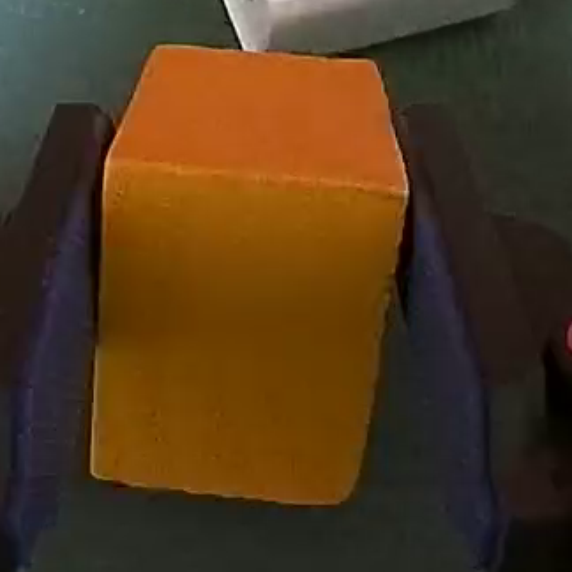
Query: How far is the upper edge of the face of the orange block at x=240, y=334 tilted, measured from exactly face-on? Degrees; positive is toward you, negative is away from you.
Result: 33
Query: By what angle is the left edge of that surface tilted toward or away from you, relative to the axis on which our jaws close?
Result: 4 degrees away
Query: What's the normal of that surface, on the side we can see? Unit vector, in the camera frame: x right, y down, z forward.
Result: (-0.04, 0.50, -0.86)
